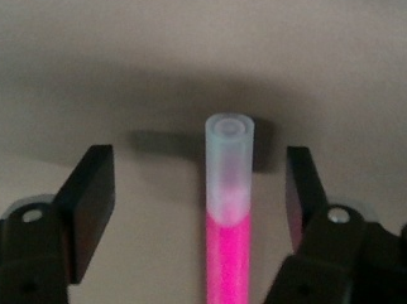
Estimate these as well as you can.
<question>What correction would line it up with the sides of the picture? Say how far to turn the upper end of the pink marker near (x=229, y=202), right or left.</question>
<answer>0 degrees</answer>
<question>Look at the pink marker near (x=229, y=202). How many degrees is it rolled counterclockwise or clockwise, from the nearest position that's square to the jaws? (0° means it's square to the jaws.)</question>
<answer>1 degree clockwise</answer>
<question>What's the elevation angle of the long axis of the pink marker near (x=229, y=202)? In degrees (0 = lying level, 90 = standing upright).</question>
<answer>3 degrees</answer>
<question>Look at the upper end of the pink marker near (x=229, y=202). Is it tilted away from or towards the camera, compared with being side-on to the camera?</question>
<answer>towards</answer>
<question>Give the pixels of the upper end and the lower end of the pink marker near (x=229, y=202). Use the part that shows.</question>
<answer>(x=228, y=114) and (x=229, y=303)</answer>
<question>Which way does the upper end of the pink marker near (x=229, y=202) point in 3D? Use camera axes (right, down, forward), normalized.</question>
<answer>[-0.02, -0.81, -0.58]</answer>
